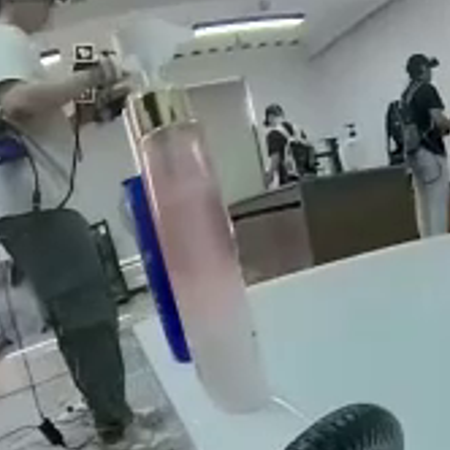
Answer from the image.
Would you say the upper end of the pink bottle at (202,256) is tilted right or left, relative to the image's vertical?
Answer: Left.
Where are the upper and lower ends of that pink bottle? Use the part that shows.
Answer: (159,88) and (241,412)
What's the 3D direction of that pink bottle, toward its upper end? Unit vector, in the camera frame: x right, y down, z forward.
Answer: x=-0.23, y=-0.97, z=0.02
